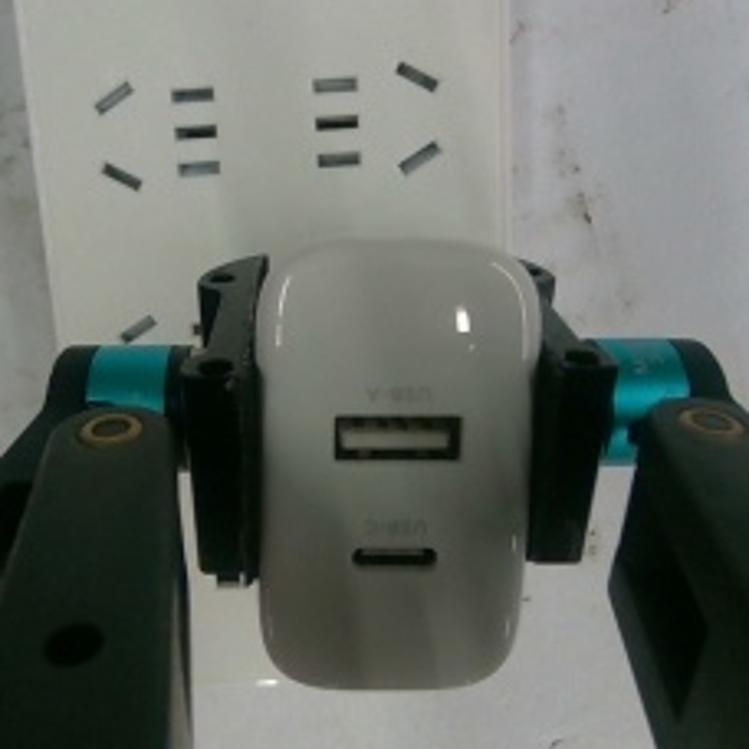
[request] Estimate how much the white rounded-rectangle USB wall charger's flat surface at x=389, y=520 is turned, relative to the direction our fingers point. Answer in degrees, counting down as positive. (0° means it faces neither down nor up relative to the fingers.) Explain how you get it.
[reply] Normal (right, down, forward): [0.06, 0.21, -0.98]
Fingers: [-0.09, -0.33, 0.94]
Result: -7
